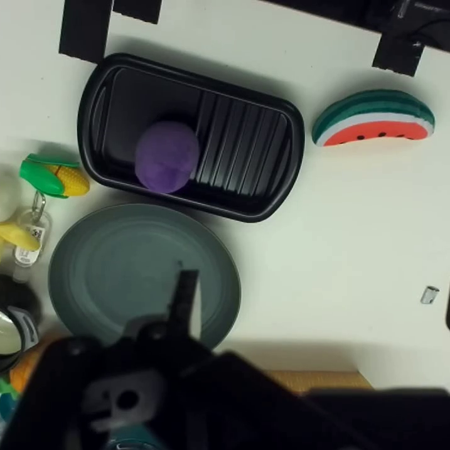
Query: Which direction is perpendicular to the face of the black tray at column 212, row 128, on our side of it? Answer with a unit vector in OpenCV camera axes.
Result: x=-0.08, y=0.42, z=-0.90
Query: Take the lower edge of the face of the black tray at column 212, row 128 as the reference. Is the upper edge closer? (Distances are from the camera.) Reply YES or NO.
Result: YES
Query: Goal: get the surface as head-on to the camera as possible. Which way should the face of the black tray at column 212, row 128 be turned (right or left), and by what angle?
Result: turn it right by 6°
